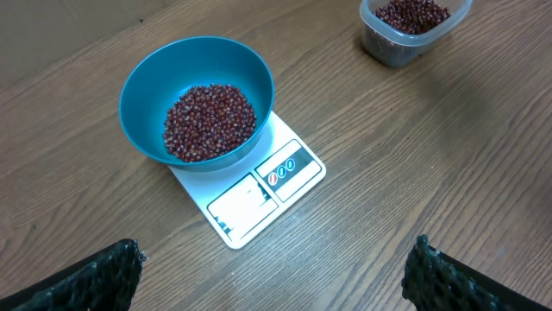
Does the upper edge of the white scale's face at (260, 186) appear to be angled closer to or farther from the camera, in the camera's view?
farther from the camera
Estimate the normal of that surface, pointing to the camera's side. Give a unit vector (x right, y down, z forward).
[0.03, -0.36, -0.93]
